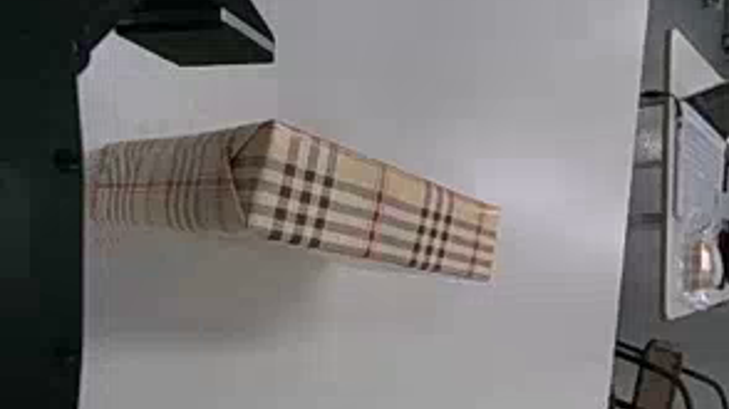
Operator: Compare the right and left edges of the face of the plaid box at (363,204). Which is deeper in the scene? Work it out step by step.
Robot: Normal (right, down, forward): (0.66, 0.03, -0.75)
Result: Right.
